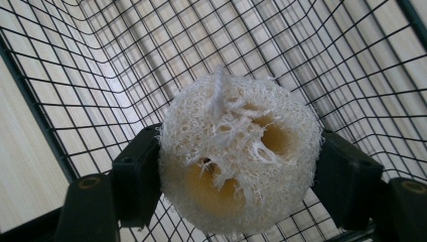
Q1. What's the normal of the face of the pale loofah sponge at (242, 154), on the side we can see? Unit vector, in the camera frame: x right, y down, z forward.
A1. x=0.08, y=0.15, z=-0.99

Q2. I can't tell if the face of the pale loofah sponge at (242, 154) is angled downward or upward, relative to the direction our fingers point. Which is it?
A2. Up.

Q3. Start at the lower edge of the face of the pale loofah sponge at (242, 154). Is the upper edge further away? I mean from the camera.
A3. No.

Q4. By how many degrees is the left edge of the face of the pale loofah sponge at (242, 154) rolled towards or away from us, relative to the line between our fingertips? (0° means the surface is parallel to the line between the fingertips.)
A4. 4 degrees towards.

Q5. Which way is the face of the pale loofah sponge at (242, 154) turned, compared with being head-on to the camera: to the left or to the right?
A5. Right.

